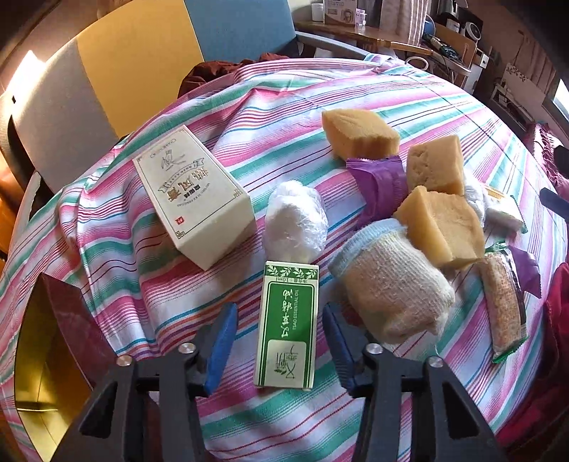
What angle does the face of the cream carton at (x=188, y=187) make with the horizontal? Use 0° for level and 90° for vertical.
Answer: 7 deg.
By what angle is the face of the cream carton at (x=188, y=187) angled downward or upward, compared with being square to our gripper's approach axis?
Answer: Up by 33 deg.
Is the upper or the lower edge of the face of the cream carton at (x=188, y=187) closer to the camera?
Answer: Lower.
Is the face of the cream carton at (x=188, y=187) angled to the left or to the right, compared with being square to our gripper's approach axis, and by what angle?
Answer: Left by 1 deg.
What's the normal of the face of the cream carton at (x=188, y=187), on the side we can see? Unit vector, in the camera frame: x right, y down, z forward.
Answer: x=0.02, y=-0.38, z=-0.92
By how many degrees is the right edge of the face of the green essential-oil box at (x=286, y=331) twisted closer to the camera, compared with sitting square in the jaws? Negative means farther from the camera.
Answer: 0
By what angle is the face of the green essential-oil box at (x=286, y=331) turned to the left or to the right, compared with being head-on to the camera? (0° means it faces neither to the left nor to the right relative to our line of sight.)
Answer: Right by 3 deg.
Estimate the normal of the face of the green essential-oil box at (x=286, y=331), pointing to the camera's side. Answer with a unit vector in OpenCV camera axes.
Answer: x=0.04, y=-0.50, z=-0.87
